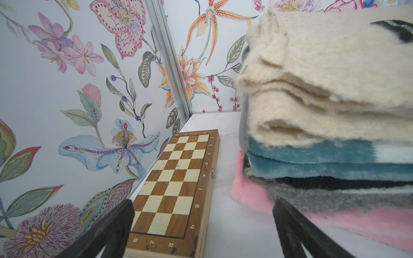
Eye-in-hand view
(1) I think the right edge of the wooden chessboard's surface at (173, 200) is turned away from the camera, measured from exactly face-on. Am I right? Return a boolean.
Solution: False
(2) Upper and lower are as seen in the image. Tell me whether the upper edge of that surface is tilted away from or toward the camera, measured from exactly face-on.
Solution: Away.
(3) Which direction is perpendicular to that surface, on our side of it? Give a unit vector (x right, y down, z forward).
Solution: (-0.23, -0.83, -0.51)
